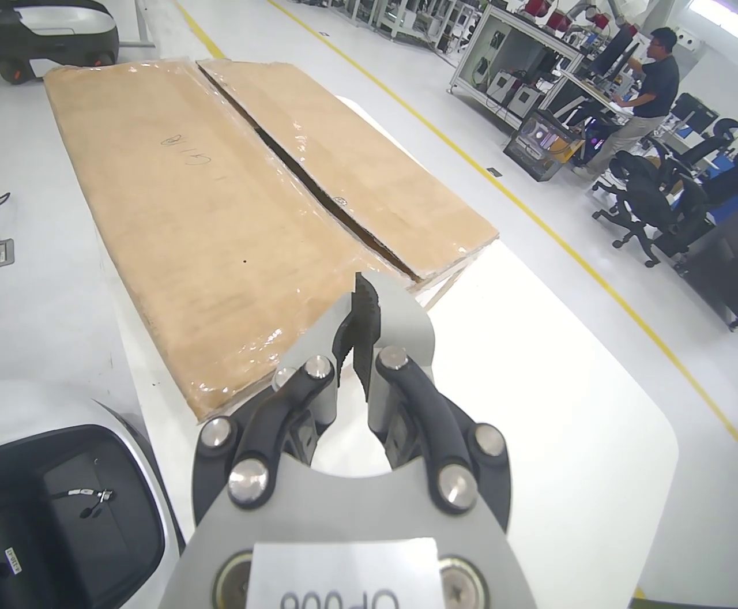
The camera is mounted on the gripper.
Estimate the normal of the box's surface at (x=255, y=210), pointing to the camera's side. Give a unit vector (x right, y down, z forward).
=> x=0.26, y=-0.48, z=-0.84
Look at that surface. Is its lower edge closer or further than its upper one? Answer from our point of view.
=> closer
